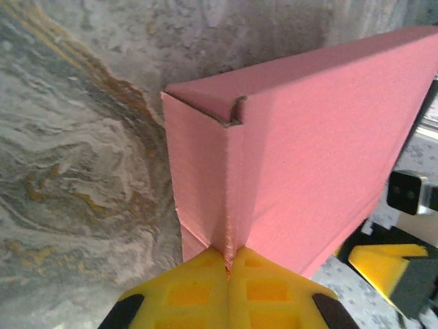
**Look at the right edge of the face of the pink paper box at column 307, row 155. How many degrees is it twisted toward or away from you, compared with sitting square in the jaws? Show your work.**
Normal (right, down, forward): x=0.66, y=0.44, z=-0.61
Line between the fingertips: x=1.00, y=0.00, z=-0.03
Result: away by 43°

